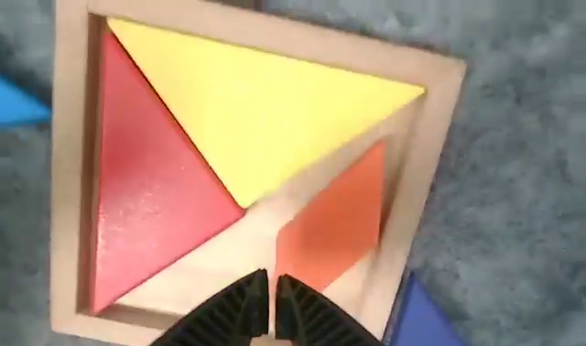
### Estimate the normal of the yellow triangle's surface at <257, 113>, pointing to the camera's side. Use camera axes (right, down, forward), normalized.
(-0.03, 0.20, -0.98)

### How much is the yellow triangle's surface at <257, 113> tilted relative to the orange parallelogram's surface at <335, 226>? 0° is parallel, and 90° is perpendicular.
5 degrees.

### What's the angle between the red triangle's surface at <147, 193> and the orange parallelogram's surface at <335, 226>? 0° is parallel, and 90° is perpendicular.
2 degrees.

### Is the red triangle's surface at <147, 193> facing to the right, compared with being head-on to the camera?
No.

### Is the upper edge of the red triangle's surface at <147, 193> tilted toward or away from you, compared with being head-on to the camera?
Toward.

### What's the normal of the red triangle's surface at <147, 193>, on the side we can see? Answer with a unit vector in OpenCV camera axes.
(-0.09, 0.20, -0.98)

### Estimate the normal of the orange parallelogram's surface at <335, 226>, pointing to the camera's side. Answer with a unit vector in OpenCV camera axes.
(-0.12, 0.18, -0.98)

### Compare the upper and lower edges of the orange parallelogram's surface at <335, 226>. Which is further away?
Lower.

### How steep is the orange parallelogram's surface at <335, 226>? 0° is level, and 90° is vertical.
4 degrees.

